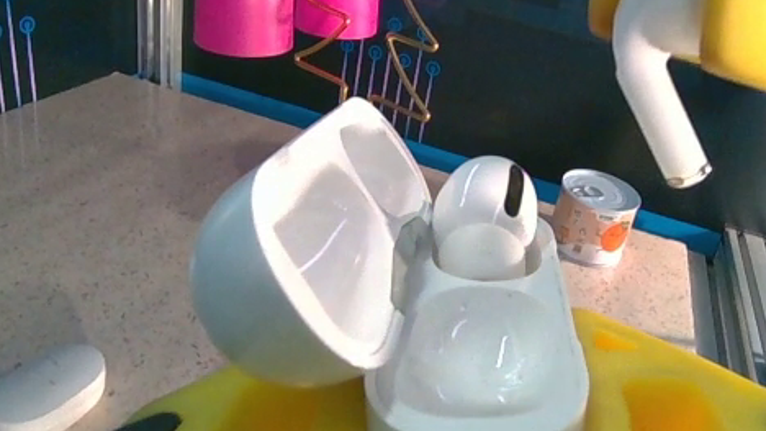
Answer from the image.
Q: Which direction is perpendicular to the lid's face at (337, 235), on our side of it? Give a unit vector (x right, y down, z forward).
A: [0.76, -0.54, -0.36]
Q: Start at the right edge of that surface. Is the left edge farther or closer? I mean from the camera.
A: Closer.
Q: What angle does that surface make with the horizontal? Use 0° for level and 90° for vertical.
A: 42°.
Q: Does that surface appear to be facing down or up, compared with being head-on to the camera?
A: Up.
